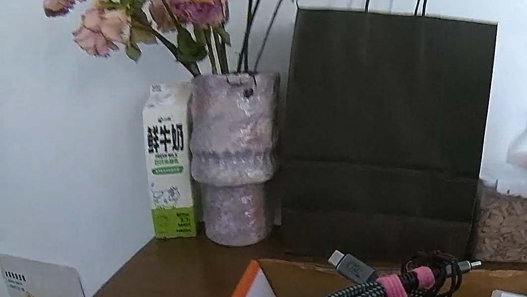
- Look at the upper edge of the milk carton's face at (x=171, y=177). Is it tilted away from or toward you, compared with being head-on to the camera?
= toward
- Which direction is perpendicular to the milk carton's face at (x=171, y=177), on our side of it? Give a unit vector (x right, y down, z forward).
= (-0.03, 0.17, -0.99)
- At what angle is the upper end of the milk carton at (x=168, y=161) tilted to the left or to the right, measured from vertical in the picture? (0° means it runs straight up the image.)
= 5° left
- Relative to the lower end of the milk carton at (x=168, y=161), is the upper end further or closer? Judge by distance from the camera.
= closer
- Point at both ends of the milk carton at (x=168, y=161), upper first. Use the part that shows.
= (x=164, y=83) and (x=178, y=238)
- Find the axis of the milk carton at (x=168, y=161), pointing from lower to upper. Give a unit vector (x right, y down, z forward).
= (-0.04, -0.99, -0.16)
